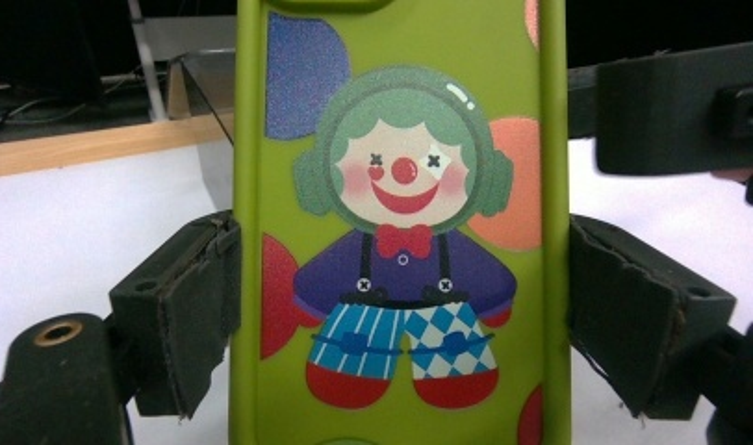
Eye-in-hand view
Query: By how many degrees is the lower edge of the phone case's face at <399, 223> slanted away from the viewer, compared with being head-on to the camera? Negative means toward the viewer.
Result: -4
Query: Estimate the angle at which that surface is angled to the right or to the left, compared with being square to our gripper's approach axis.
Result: 1 degree left
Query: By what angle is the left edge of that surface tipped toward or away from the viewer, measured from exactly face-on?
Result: 5 degrees toward
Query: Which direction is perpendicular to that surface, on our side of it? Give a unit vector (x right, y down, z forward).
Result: [0.03, -0.06, -1.00]
